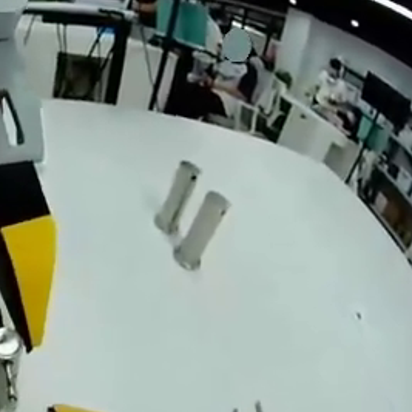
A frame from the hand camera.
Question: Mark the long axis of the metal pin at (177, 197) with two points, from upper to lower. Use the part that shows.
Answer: (191, 163) and (162, 231)

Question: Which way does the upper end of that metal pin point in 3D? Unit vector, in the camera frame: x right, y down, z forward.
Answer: (0.43, -0.81, -0.40)

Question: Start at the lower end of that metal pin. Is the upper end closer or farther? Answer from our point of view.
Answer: Closer.

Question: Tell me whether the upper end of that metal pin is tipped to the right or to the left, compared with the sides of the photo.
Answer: To the right.

